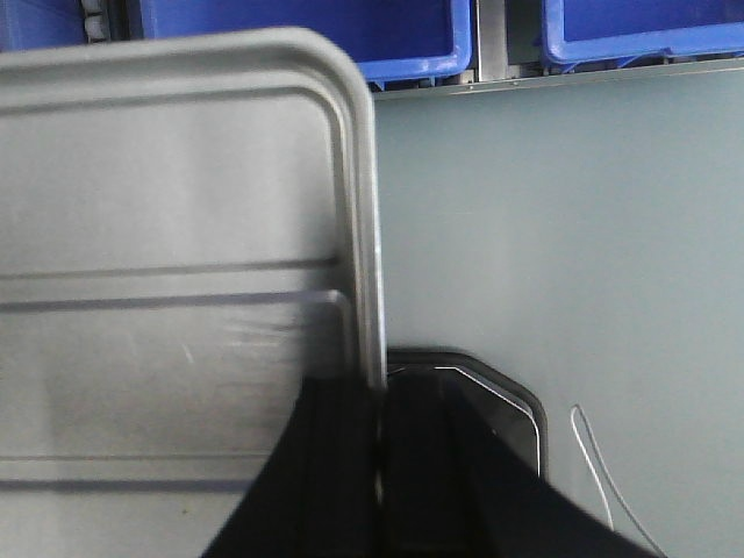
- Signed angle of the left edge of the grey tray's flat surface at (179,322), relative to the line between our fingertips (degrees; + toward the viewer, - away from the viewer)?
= -7
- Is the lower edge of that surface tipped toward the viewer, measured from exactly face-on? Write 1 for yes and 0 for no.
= 0
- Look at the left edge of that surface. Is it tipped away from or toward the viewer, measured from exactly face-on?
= Away.
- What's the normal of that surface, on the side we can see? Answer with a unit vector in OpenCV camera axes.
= (-0.11, 0.18, -0.98)
